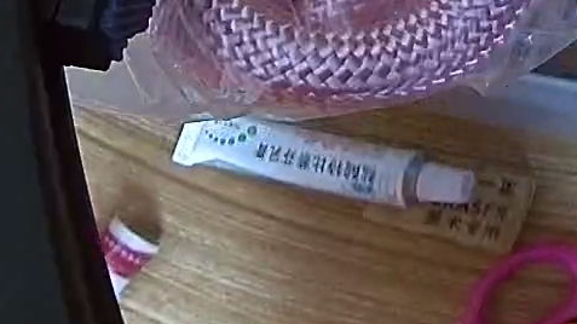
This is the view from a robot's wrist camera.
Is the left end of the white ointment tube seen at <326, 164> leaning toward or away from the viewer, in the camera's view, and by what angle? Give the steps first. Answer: Ends: left <180, 127>; right <475, 187>
Axis, right to left (right, down, forward): [-0.82, -0.21, 0.53]
Result: away from the viewer by 31 degrees
